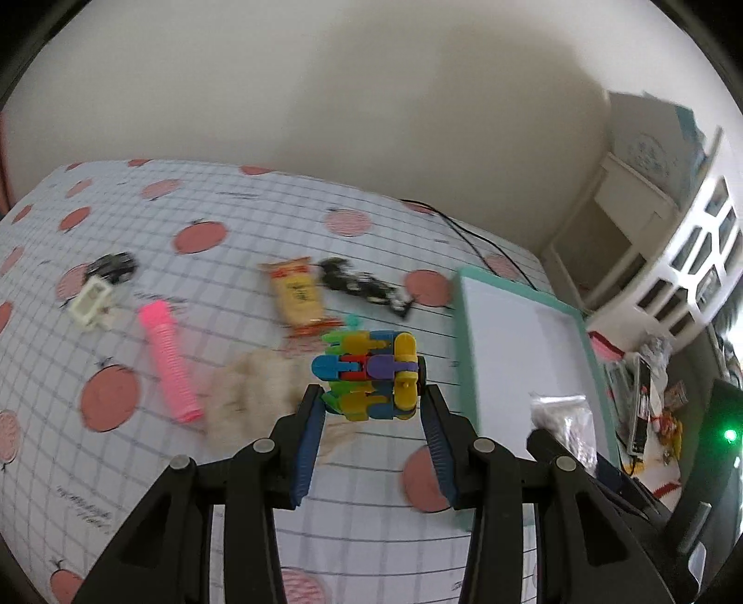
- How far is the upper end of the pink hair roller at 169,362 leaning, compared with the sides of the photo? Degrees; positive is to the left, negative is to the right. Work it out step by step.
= Ends: upper 155,301; lower 188,422
Result: 15
